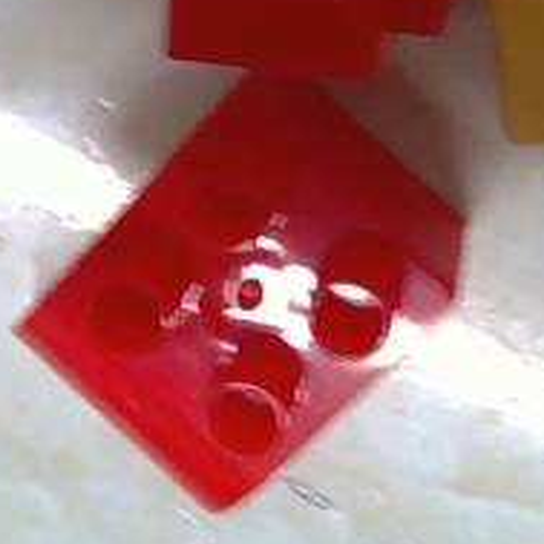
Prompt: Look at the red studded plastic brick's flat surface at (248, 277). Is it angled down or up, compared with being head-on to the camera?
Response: down

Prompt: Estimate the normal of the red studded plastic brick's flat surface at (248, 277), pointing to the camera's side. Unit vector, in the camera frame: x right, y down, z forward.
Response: (-0.22, 0.38, -0.90)

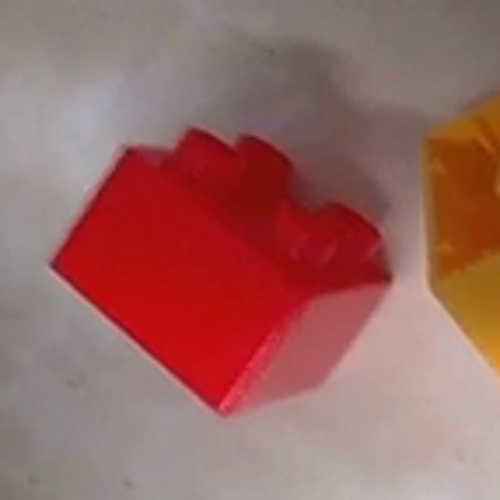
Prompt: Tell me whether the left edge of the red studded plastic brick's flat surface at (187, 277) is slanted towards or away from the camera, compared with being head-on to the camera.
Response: away

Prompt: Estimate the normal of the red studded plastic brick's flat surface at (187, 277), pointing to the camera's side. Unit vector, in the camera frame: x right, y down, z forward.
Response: (-0.40, 0.05, -0.92)

